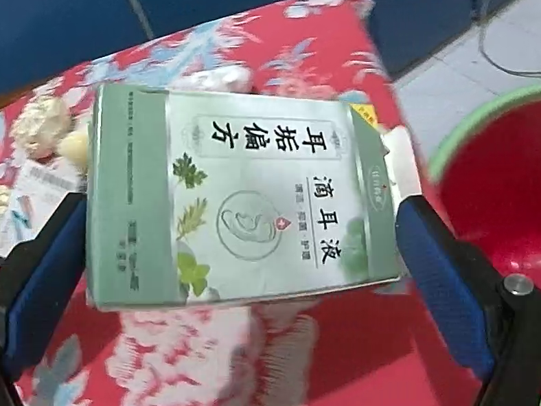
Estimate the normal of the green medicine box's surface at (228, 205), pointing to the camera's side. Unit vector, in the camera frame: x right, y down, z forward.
x=0.40, y=-0.23, z=-0.89
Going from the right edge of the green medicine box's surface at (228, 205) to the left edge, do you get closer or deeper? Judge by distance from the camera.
closer
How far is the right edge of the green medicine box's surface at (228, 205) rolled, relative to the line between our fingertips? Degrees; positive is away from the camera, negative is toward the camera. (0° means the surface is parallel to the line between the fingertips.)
20
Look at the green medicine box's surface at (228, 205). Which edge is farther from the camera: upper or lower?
the upper edge
